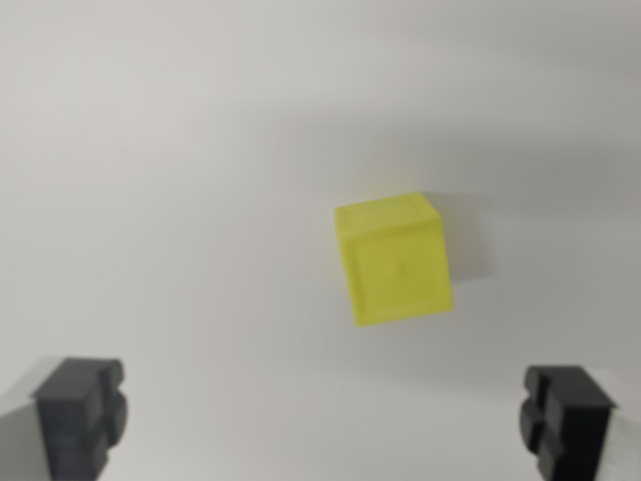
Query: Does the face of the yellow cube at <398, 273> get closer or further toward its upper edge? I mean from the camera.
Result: Closer.
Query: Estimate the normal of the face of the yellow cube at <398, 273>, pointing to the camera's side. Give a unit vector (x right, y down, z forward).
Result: x=0.00, y=0.29, z=-0.96
